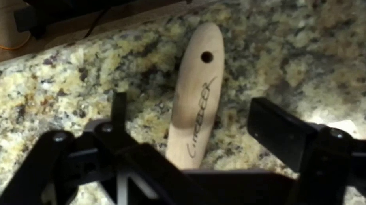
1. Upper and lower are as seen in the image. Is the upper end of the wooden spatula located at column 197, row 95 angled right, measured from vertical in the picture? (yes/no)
Yes
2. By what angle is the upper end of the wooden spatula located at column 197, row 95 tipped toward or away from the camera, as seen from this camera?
0°
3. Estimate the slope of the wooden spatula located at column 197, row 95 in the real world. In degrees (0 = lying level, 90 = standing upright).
0°
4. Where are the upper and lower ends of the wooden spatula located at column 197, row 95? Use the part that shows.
column 210, row 22 and column 183, row 169
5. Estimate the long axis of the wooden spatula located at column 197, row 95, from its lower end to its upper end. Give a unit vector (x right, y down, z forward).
(0.19, -0.98, -0.03)
